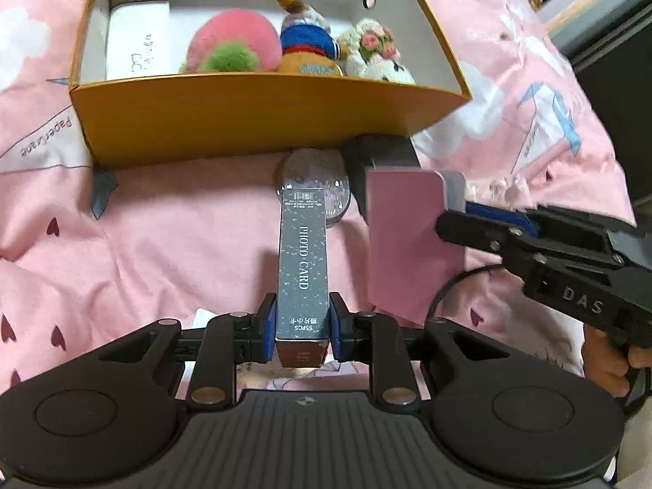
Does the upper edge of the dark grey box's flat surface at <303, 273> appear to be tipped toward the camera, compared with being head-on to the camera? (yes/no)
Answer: no
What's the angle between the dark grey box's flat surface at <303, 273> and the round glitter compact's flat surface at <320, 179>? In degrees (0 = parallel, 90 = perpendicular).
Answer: 33°
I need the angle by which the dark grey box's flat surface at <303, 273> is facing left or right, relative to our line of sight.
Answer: 0°
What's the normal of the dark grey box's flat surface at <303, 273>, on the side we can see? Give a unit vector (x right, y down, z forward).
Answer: [0.05, -0.55, -0.84]
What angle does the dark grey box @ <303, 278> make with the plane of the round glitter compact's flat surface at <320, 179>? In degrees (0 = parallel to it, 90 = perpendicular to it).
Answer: 17°
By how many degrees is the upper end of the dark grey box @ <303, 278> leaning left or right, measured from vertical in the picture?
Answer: right by 1°
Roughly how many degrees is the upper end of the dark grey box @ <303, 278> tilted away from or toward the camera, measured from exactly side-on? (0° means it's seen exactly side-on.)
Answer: away from the camera by 29°
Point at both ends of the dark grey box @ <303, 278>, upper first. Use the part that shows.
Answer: <305, 188> and <300, 367>
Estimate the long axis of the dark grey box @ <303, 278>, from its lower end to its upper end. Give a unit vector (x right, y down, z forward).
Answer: [-0.02, -0.84, 0.54]
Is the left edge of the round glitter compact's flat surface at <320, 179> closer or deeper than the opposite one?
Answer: closer
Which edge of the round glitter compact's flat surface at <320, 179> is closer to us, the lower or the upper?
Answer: the lower edge
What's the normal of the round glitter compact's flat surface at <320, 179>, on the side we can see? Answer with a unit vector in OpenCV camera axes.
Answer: [0.52, -0.21, -0.83]
